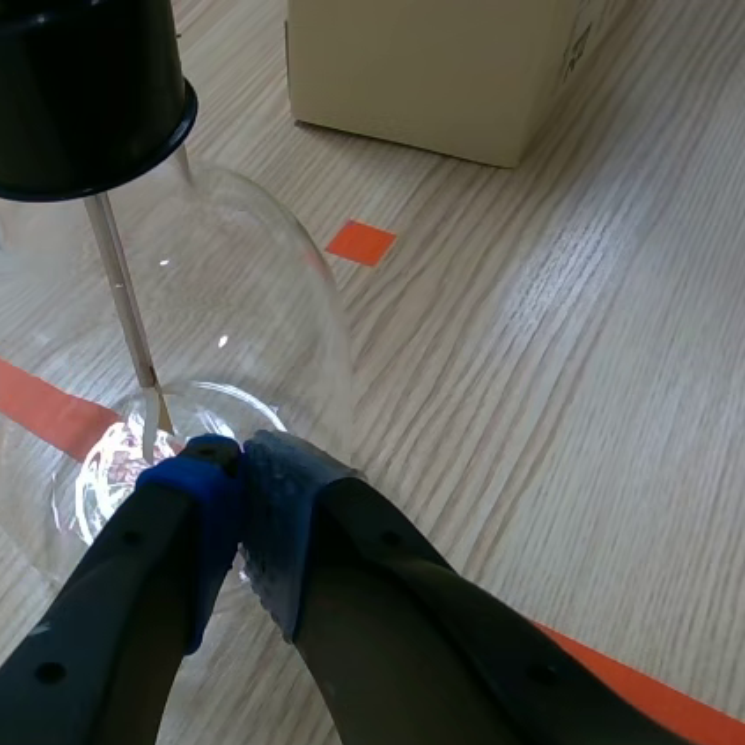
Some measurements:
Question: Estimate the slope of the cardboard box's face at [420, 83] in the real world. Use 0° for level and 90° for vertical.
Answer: 89 degrees

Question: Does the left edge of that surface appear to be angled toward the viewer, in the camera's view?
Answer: no

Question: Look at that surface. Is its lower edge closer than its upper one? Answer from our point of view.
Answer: no

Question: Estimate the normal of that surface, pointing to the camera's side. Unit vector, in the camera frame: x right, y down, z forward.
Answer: x=-0.42, y=0.70, z=-0.58

